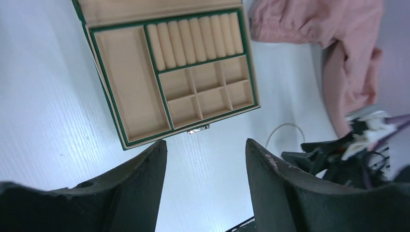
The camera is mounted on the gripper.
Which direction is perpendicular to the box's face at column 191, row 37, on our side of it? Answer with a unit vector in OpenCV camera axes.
(0.30, 0.21, -0.93)
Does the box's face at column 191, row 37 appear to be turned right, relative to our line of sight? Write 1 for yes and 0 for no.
1
